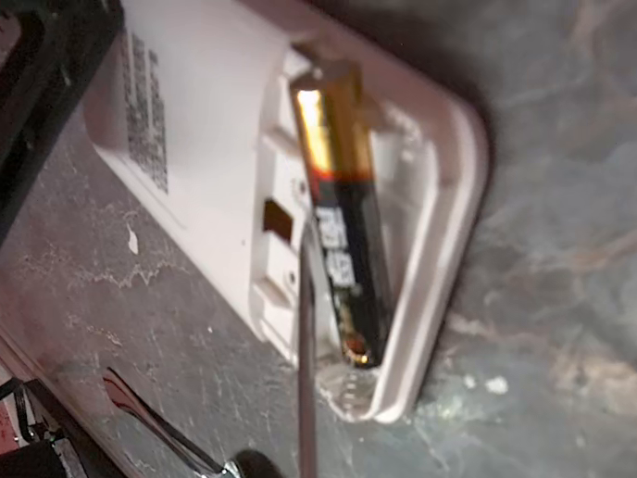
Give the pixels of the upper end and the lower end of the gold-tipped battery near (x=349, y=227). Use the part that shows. (x=323, y=60) and (x=370, y=367)
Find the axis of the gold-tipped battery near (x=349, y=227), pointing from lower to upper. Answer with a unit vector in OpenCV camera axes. [-0.20, -0.96, -0.20]
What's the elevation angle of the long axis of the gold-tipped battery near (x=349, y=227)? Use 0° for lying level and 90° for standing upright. 7°.
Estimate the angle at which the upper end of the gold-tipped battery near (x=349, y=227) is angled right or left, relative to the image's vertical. Left by 9°.
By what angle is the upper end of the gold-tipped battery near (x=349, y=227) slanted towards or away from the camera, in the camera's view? Towards the camera by 12°.
